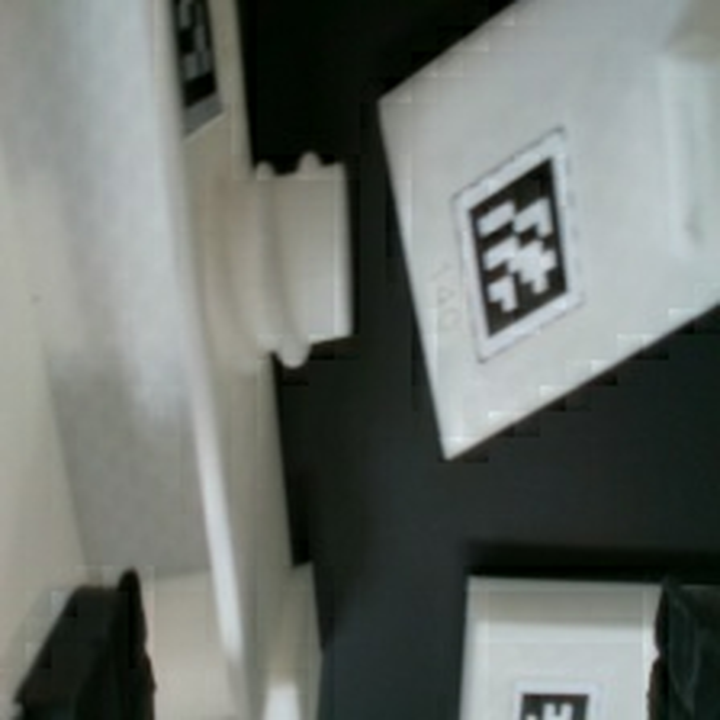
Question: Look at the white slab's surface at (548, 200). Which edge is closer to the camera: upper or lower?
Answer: upper

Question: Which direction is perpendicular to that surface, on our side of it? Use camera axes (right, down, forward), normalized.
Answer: [-0.03, 0.37, -0.93]

